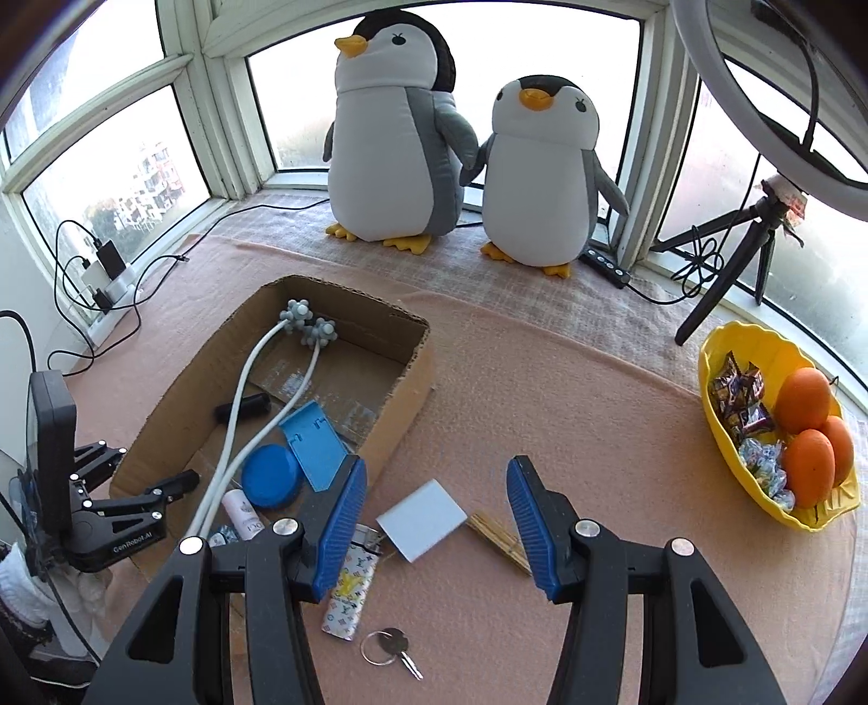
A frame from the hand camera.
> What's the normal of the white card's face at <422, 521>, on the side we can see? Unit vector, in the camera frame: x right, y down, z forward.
x=0.01, y=-0.61, z=-0.79
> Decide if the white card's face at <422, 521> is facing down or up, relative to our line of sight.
up
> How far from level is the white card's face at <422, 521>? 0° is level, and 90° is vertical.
3°
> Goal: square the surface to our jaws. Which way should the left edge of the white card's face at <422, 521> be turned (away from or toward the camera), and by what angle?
0°
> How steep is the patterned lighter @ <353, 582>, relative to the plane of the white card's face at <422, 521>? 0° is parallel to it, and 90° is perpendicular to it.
0°
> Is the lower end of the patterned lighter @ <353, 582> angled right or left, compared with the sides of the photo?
left
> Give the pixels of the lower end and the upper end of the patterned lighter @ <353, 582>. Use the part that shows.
<336, 636> and <371, 528>
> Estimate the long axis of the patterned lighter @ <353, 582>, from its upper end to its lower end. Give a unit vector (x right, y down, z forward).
x=-0.26, y=0.77, z=-0.58
